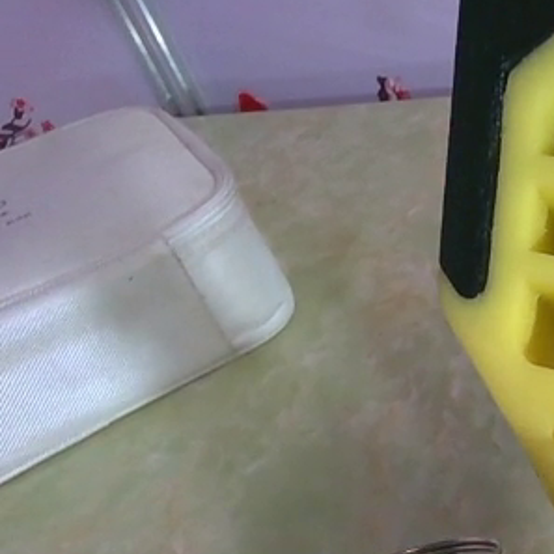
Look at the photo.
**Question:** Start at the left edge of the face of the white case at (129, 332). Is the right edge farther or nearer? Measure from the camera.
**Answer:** farther

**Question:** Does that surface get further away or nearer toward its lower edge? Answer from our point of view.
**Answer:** further away

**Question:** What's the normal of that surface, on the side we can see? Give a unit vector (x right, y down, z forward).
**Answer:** [0.32, 0.36, -0.87]

